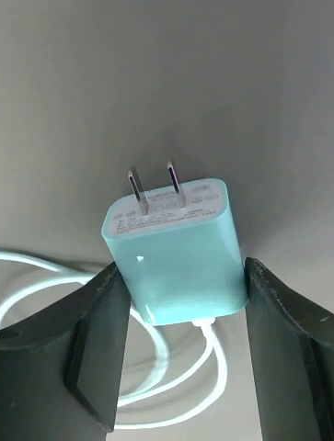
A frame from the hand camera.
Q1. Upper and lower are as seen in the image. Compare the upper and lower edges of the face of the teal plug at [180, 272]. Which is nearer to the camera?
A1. upper

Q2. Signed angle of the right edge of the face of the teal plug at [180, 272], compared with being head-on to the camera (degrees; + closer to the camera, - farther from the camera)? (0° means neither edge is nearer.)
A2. 2

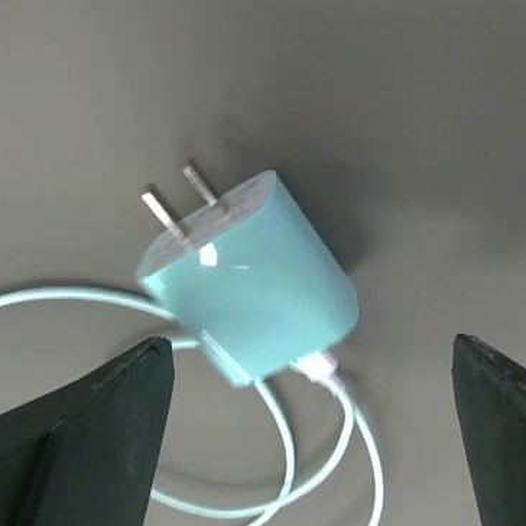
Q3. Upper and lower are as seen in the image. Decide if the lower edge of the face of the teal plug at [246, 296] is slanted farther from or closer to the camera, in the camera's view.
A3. farther

